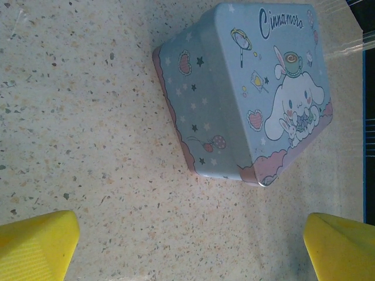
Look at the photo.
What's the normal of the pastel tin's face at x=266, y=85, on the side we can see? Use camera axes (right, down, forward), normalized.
[0.64, -0.03, -0.77]
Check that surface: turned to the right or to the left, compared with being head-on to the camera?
to the right
